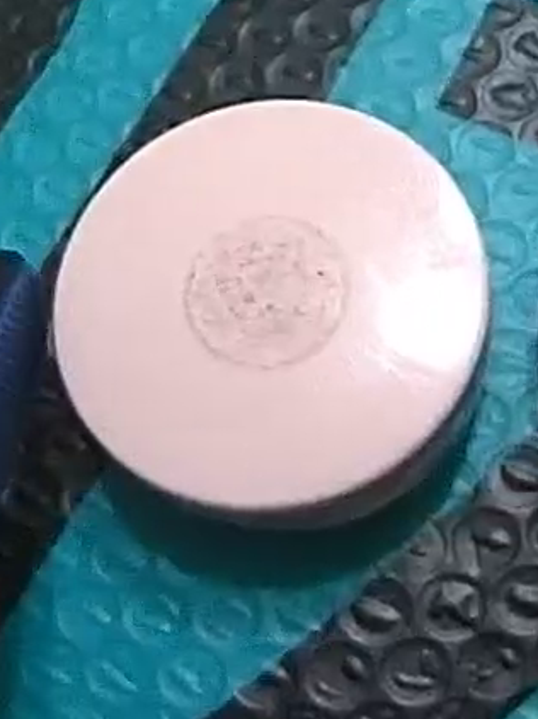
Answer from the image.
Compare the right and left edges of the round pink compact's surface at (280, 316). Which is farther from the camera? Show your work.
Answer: Normal (right, down, forward): [-0.16, -0.30, -0.94]
Result: Left
